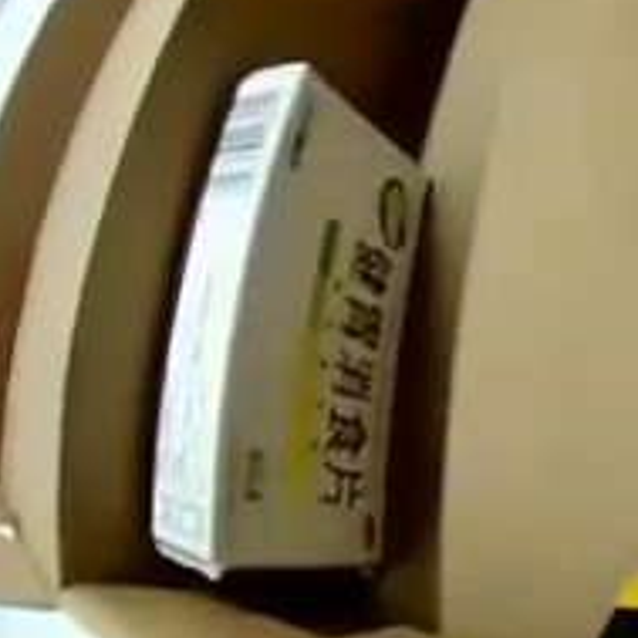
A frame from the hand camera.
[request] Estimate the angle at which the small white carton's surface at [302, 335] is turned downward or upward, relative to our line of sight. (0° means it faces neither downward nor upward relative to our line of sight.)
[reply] 4° downward
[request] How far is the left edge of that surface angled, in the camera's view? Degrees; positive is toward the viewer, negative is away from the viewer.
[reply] 44
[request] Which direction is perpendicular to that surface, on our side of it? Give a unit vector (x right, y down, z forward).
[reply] x=0.71, y=0.03, z=-0.70
